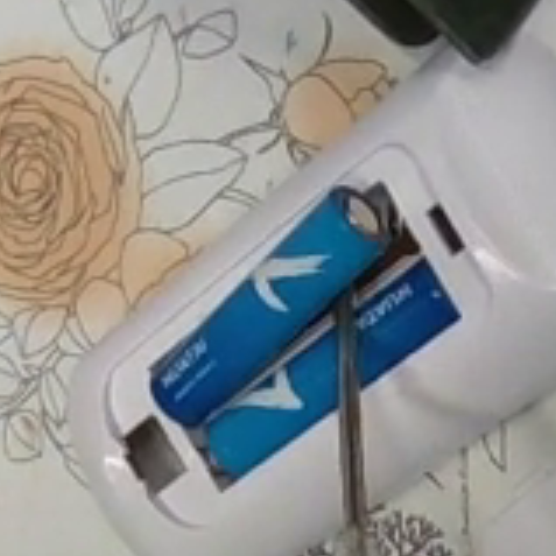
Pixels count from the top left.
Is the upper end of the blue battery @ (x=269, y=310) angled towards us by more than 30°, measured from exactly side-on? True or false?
false
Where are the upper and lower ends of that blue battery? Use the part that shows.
(x=374, y=201) and (x=167, y=415)
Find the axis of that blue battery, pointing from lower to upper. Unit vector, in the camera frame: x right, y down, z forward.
x=0.67, y=-0.67, z=-0.31
